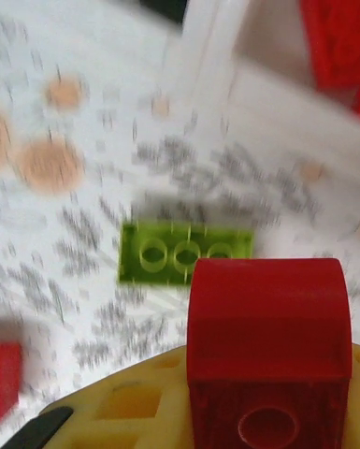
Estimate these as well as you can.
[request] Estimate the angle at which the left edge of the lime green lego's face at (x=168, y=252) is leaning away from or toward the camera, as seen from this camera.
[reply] Away by 2°.
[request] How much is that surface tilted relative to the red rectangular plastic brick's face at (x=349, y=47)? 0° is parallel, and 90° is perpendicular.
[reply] 9°.
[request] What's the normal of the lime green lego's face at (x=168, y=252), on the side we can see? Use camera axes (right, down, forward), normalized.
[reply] x=-0.01, y=0.02, z=-1.00
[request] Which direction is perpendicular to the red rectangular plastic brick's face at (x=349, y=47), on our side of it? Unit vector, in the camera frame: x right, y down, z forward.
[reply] x=-0.16, y=0.05, z=-0.99
